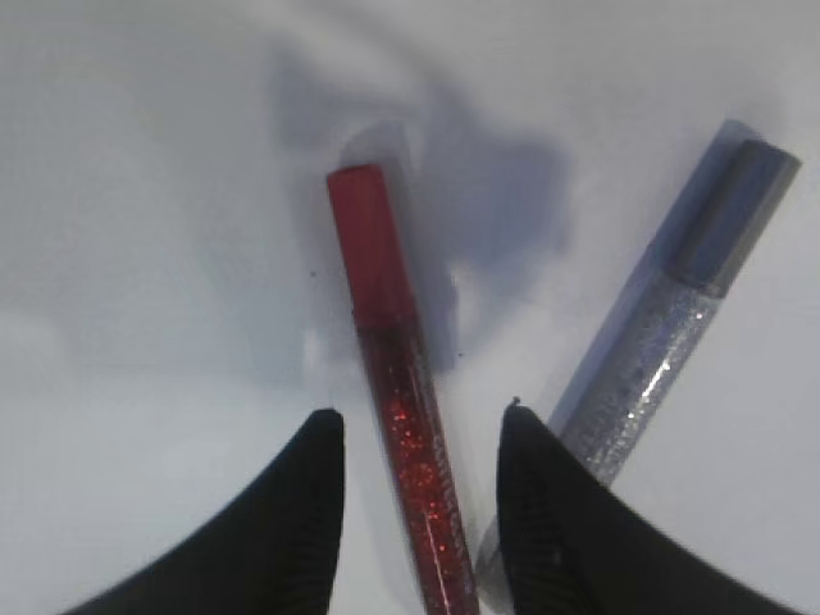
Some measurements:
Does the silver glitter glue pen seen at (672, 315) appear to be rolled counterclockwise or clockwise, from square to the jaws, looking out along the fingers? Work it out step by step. Ends: upper (774, 147); lower (580, 468)
Axis, lower to upper (right, down, forward): x=0.42, y=-0.87, z=-0.27
Fingers: x=0.01, y=-0.39, z=0.92
Result: Clockwise.
